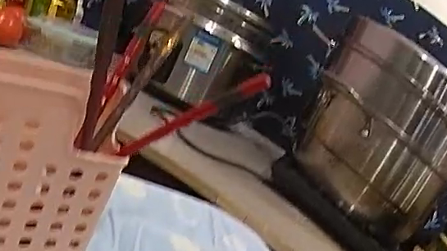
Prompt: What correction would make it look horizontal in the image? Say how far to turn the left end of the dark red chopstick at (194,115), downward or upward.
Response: Turn it up by 26 deg

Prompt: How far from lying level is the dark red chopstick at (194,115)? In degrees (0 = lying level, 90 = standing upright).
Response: 56 deg

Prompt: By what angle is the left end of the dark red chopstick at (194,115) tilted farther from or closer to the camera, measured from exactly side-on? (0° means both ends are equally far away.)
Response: Farther by 7 deg

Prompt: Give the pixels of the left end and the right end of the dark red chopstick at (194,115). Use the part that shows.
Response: (116,155) and (272,79)

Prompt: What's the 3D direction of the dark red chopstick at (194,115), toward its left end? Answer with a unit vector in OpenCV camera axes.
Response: x=-0.89, y=0.46, z=0.08

